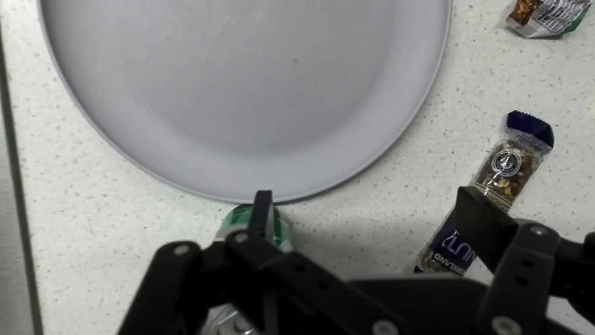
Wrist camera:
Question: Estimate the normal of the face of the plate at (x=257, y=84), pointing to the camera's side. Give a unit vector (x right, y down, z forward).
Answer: (0.09, 0.15, -0.98)

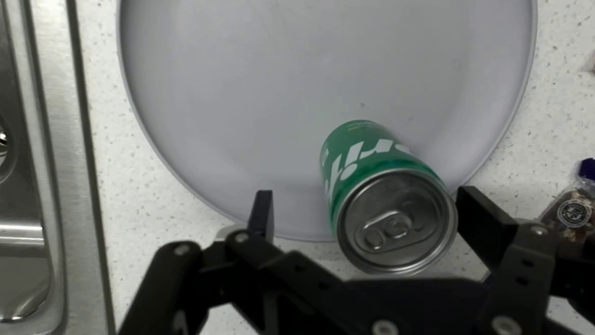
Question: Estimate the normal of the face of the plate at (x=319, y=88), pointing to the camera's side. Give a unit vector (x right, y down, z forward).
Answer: (0.00, 0.23, -0.97)

